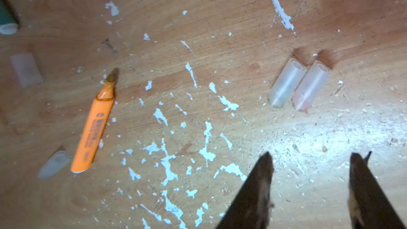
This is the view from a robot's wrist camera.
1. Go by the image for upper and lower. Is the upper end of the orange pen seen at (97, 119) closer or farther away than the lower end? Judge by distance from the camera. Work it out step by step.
Ends: upper (114, 73); lower (78, 173)
Axis, lower to upper (right, down, forward): x=0.31, y=-0.72, z=-0.62
Result: Closer.
